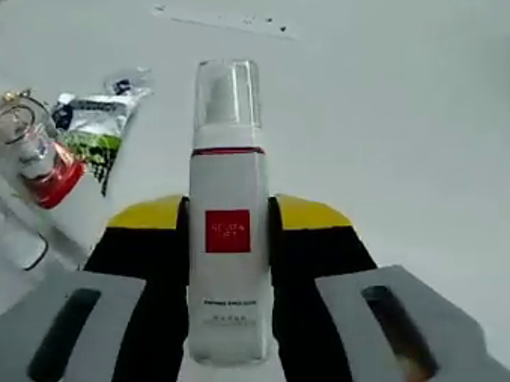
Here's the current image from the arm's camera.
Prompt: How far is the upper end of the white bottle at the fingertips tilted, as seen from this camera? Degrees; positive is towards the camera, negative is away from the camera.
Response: -7

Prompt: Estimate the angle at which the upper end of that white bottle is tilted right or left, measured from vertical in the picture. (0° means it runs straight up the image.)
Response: 0 degrees

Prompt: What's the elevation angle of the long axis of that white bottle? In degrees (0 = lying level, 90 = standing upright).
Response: 19 degrees

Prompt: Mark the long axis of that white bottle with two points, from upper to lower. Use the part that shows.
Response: (229, 60) and (227, 364)

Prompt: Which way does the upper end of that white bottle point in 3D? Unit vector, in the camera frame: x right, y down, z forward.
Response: [-0.02, -0.98, 0.17]

